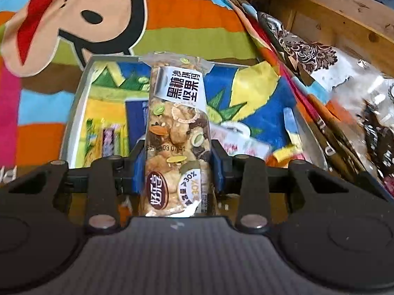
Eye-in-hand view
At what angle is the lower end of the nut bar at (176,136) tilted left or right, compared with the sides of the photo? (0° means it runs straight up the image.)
right by 1 degree

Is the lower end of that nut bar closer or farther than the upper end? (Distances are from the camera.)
closer

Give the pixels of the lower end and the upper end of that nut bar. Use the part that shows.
(177,217) and (175,54)

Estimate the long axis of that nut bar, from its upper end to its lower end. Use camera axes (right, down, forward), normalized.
[0.06, 0.86, -0.51]

